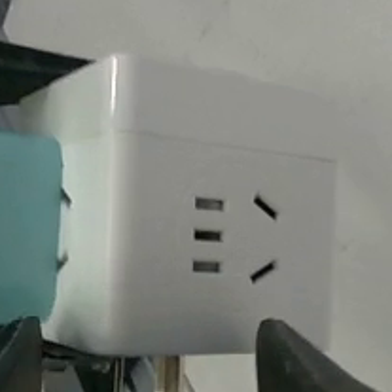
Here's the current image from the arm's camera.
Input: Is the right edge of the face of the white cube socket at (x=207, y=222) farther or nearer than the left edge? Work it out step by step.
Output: Normal (right, down, forward): (0.47, -0.04, -0.88)
Result: Farther
